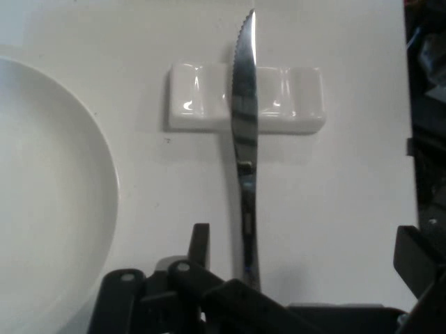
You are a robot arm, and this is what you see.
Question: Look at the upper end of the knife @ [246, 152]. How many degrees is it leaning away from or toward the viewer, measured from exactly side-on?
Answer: 5 deg away from the viewer.

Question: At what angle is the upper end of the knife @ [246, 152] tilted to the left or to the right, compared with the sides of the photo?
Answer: 2 deg to the left.

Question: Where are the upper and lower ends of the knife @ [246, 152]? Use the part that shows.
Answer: [242, 9] and [250, 290]

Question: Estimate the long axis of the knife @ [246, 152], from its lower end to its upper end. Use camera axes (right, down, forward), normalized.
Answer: [-0.03, -1.00, 0.04]

